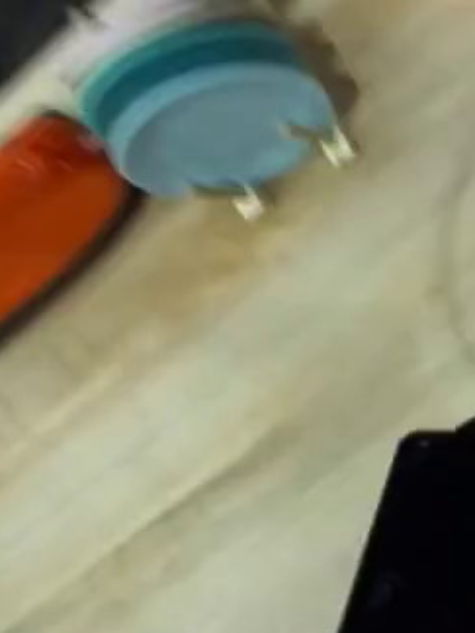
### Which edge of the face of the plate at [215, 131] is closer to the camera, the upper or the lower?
Upper.

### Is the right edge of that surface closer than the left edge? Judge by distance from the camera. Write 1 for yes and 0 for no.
0

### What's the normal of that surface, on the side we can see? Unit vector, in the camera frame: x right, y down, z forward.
(0.37, 0.87, -0.33)

